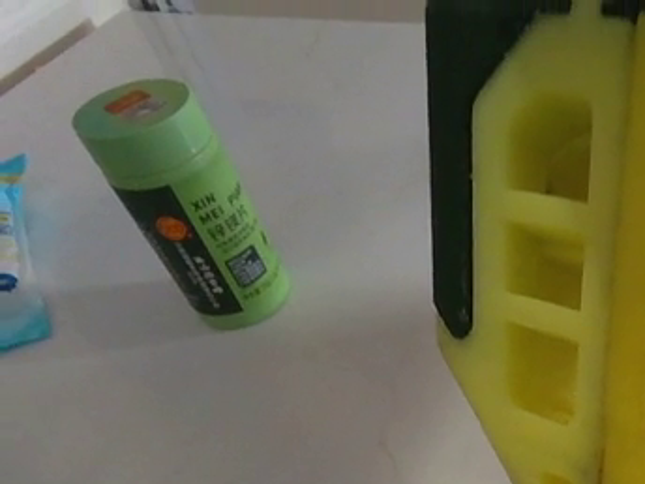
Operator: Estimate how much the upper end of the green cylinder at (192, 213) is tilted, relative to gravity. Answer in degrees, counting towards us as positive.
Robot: -2
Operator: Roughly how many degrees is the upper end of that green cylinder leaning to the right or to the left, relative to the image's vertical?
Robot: 30° to the left
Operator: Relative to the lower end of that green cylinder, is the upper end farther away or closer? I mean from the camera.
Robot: closer
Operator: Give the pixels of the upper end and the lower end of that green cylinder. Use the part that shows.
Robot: (120, 86) and (254, 323)
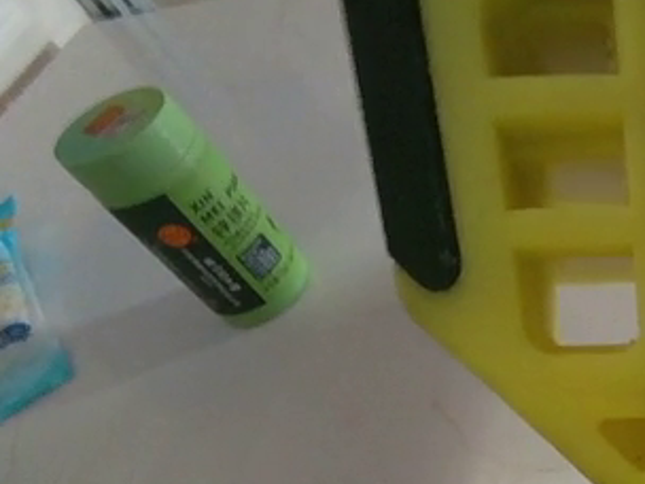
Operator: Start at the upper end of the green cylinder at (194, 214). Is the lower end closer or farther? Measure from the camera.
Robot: farther
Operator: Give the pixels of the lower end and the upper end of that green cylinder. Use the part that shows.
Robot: (283, 310) and (93, 106)
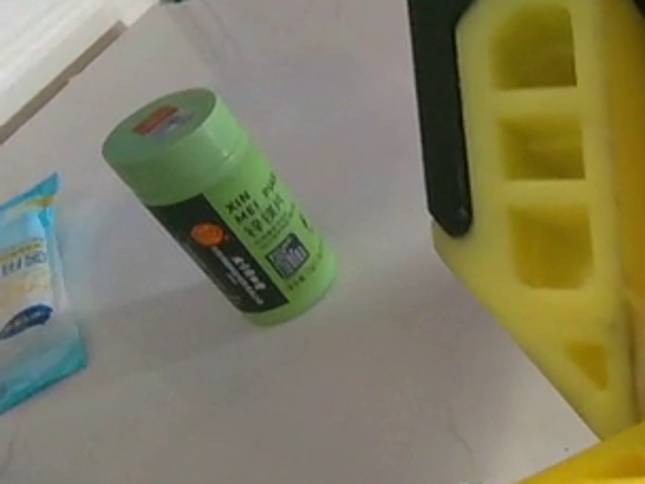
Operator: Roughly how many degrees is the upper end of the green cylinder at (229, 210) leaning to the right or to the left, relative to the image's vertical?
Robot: 38° to the left
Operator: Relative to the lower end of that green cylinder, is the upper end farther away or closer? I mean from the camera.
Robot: closer
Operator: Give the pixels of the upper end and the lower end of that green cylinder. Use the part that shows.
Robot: (147, 104) and (306, 309)
